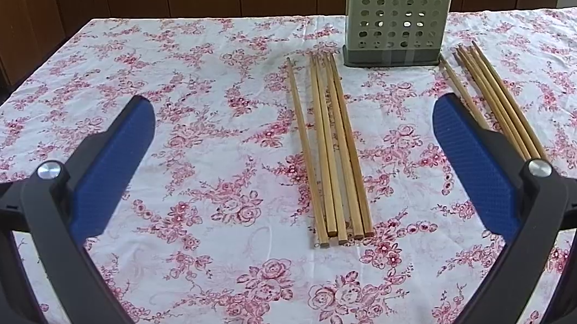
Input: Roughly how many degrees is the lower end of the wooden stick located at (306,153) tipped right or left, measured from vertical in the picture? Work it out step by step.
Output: Ends: lower (325,246); upper (288,58)
Result: Right by 11°
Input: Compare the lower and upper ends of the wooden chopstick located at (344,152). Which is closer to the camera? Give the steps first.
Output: Ends: upper (327,64); lower (359,239)
Axis, lower to upper (right, down, forward): x=0.00, y=-0.75, z=0.66
Result: The lower end
